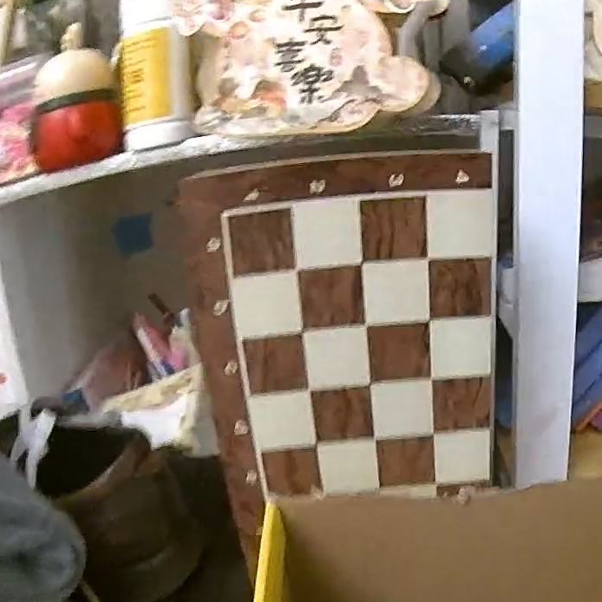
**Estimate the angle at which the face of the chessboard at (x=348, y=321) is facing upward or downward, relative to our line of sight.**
down by 16°

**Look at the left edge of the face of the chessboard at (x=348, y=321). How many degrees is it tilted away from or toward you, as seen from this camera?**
away by 1°

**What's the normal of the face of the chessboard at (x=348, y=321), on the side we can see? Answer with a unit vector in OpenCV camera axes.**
[-0.09, 0.25, -0.97]

